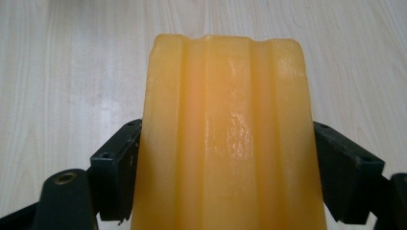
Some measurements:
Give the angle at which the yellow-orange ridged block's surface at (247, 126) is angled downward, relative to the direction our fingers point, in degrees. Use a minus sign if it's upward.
-32

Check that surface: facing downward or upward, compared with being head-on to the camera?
Up

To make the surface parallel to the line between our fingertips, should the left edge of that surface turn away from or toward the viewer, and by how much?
0°

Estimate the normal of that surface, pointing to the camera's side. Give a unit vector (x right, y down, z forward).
[0.01, -0.24, -0.97]

